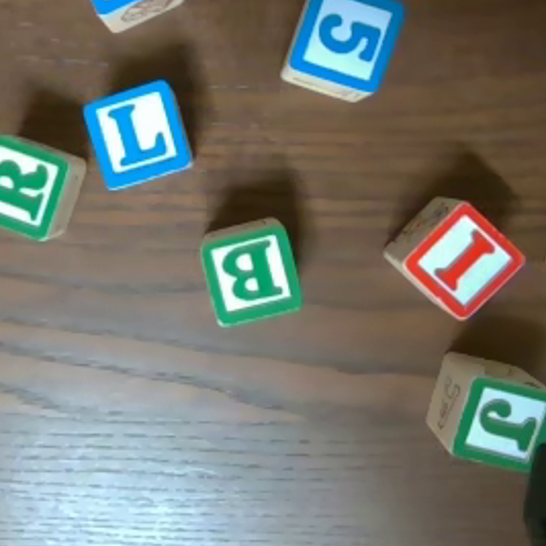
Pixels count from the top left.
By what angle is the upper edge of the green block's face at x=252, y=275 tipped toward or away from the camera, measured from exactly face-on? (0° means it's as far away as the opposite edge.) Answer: toward by 9 degrees
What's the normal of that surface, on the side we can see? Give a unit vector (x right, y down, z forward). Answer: (0.06, 0.15, -0.99)
